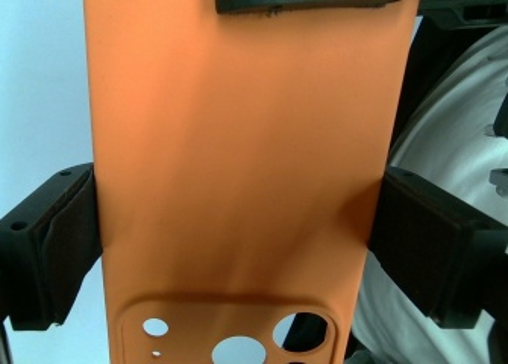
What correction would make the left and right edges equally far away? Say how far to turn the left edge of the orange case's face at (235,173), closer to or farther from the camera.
Turn it 4 deg farther from the camera
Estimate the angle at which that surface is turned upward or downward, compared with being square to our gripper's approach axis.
1 deg down
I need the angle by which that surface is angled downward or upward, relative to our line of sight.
17 deg down
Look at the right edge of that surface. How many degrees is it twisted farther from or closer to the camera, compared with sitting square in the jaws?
1 deg closer
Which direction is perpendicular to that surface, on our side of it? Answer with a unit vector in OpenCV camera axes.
x=0.11, y=0.31, z=-0.94
